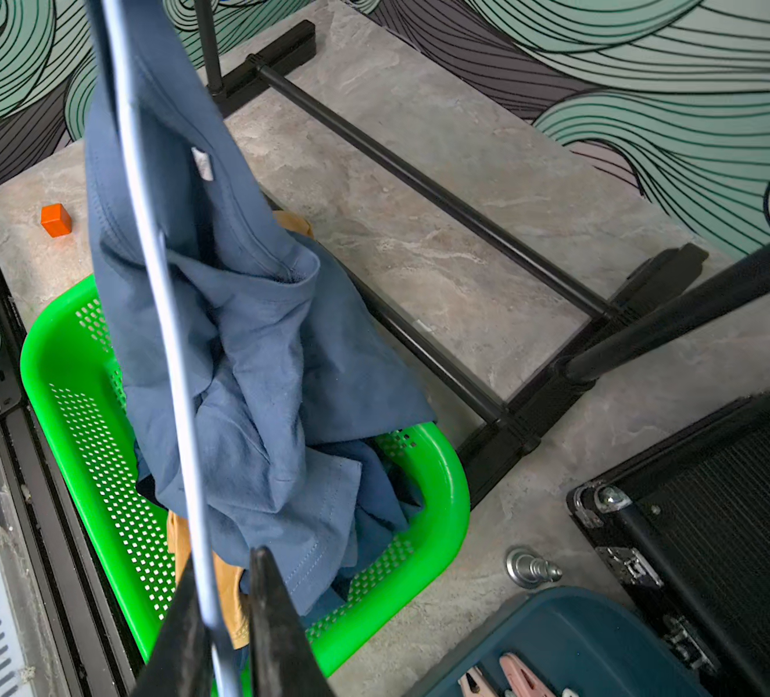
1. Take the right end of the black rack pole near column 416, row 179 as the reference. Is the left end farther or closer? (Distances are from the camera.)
Farther
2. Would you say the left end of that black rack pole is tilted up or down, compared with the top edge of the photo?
Up
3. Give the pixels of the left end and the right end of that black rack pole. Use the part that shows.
column 246, row 60 and column 612, row 318
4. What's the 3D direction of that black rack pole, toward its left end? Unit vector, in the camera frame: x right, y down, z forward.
x=-0.71, y=-0.69, z=0.15
